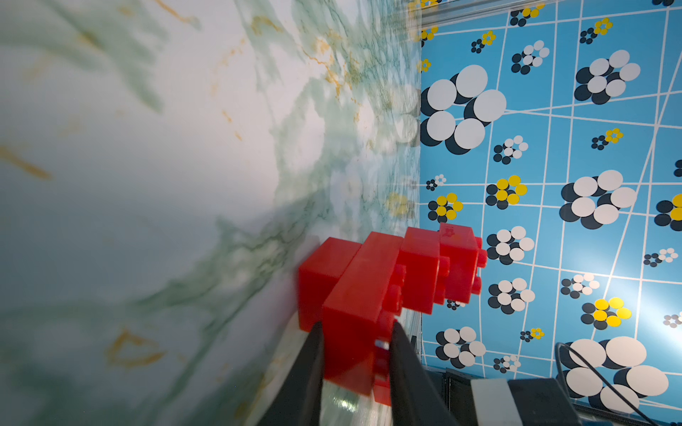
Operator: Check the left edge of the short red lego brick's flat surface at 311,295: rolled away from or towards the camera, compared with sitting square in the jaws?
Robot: Away from the camera.
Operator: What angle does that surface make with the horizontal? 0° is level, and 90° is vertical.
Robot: 86 degrees.
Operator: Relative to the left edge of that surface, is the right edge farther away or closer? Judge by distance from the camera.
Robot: Closer.
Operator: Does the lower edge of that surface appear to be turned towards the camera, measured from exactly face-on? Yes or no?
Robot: No.
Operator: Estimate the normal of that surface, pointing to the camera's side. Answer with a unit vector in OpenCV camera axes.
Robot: (-0.32, 0.23, -0.92)
